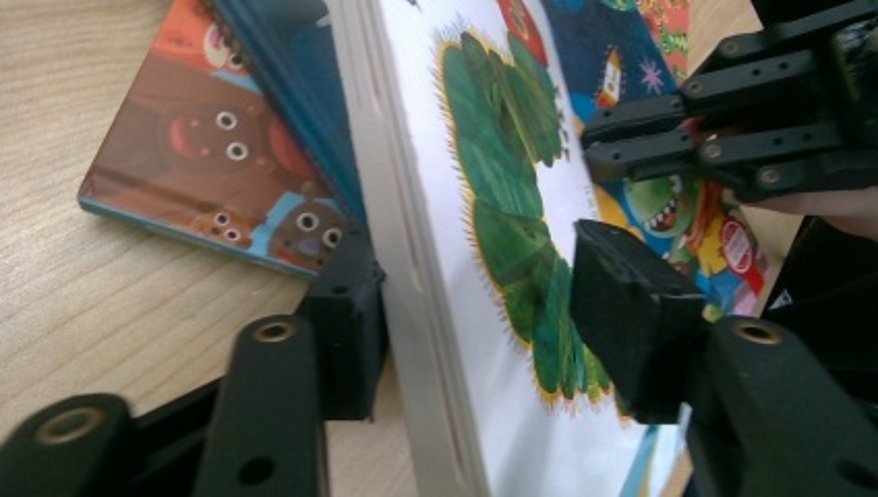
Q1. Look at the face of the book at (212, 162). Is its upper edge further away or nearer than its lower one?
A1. further away

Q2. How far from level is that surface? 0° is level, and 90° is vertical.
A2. 0 degrees

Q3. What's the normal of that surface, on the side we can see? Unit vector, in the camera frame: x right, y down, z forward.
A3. x=0.51, y=-0.17, z=-0.84

